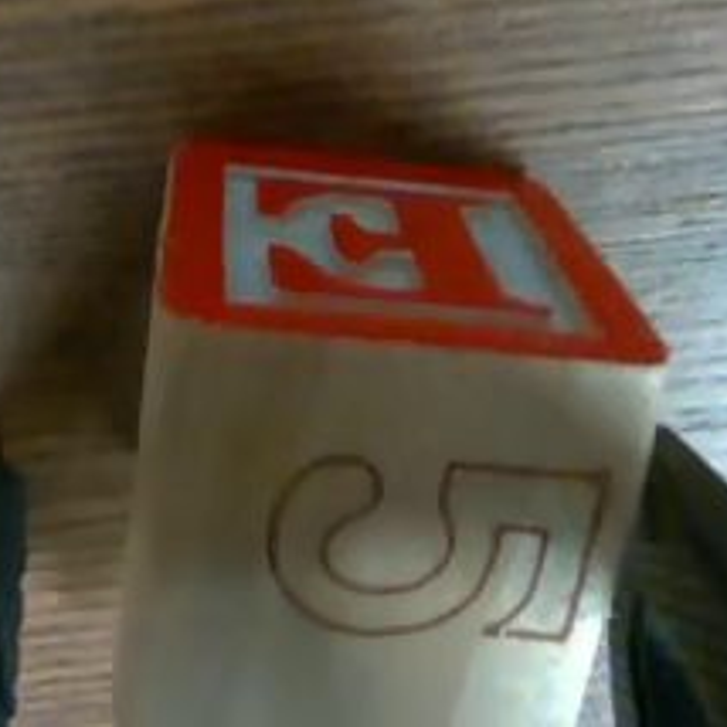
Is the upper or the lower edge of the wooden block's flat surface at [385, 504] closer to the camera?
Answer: Upper.
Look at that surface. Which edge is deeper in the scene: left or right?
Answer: Right.
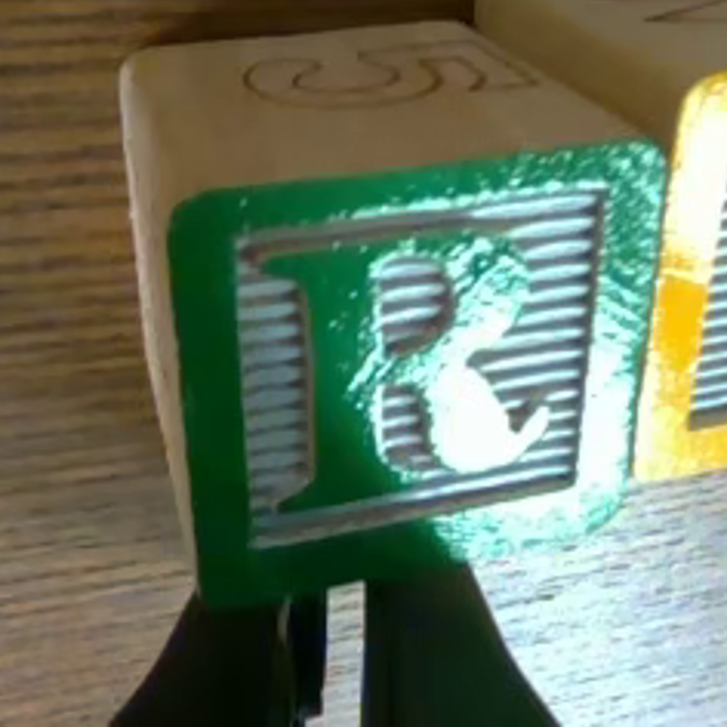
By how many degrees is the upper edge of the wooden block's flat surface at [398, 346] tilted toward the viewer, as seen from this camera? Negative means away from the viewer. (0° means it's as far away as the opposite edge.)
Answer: 33
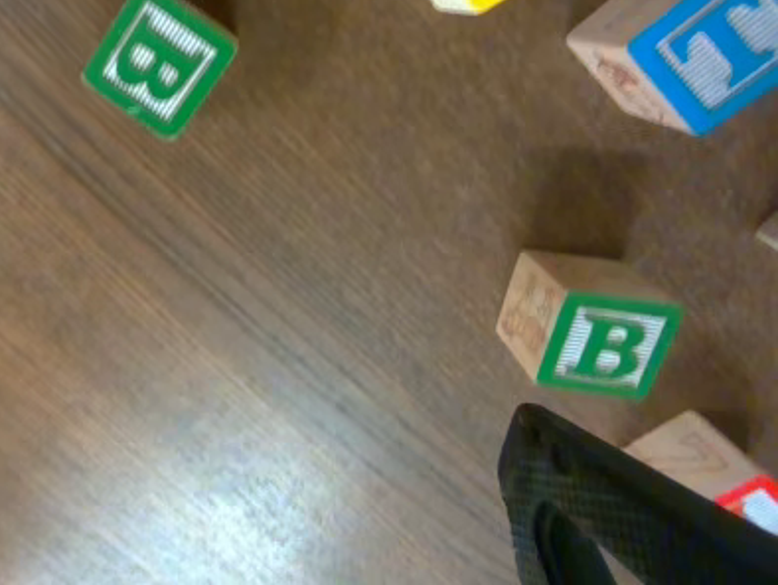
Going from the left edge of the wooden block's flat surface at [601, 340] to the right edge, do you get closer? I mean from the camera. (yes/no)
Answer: No.
